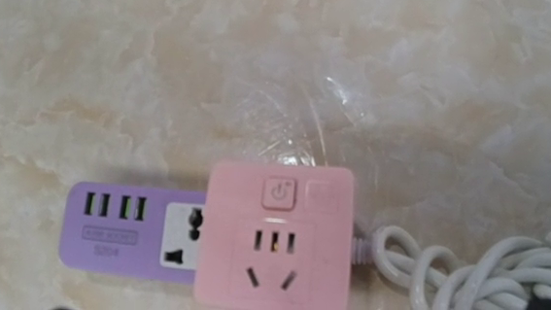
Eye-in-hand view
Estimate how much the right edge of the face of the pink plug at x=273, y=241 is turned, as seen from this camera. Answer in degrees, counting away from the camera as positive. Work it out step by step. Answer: Normal (right, down, forward): [-0.11, -0.31, -0.94]
Result: -7
